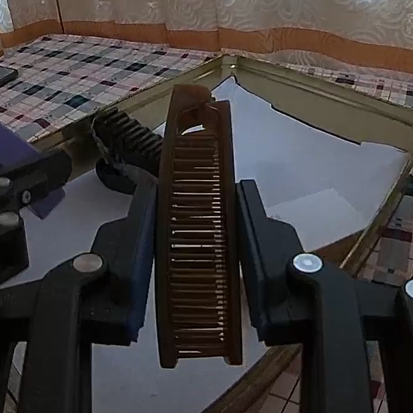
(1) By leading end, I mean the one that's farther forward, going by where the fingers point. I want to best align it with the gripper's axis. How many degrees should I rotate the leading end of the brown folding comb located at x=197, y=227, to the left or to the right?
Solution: 0 degrees.
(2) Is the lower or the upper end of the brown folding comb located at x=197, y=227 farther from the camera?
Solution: Upper.
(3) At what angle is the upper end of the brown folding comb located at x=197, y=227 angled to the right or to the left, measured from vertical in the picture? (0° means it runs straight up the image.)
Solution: 0 degrees.
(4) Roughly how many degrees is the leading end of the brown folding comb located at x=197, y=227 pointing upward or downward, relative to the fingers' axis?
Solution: Up by 35 degrees.
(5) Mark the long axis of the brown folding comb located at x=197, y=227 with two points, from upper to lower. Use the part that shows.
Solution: x=196, y=85 and x=196, y=368
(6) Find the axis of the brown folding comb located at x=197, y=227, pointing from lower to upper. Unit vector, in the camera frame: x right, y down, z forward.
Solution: [-0.01, -0.92, 0.40]
